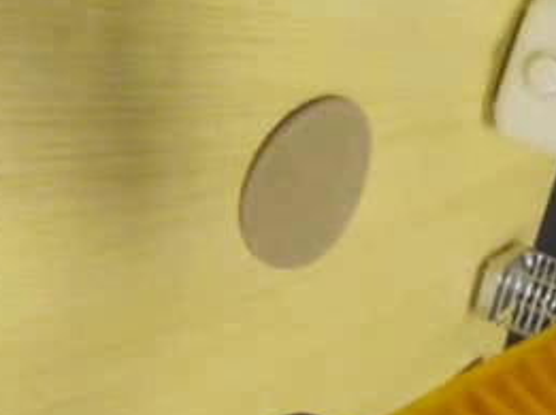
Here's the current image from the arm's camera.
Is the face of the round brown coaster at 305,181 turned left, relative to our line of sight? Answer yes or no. no
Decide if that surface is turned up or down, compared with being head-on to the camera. down
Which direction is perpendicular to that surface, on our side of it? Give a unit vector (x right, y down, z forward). [0.70, 0.44, -0.56]
